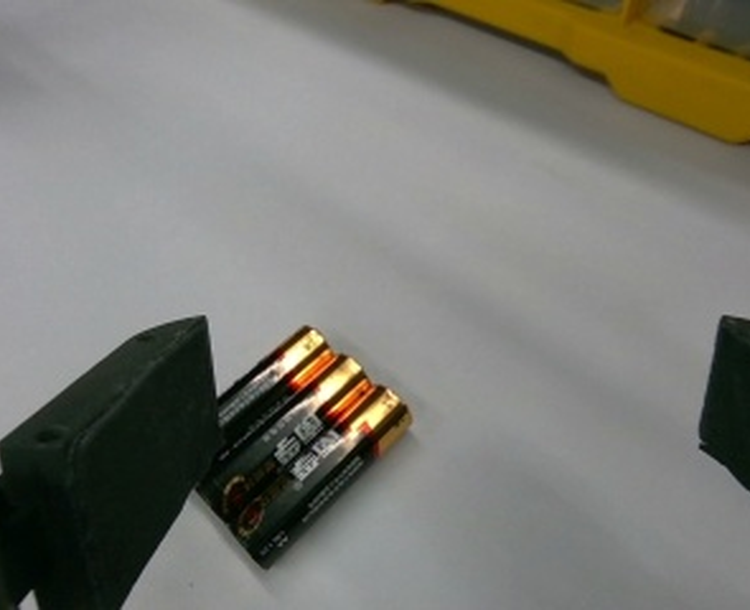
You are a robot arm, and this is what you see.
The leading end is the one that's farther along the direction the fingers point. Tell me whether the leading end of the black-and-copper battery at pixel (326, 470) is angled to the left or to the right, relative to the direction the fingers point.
Right.
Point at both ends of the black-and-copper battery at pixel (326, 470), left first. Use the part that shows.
(245, 547) and (400, 400)
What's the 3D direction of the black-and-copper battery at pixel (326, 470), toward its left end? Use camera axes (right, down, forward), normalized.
x=-0.72, y=0.61, z=-0.32
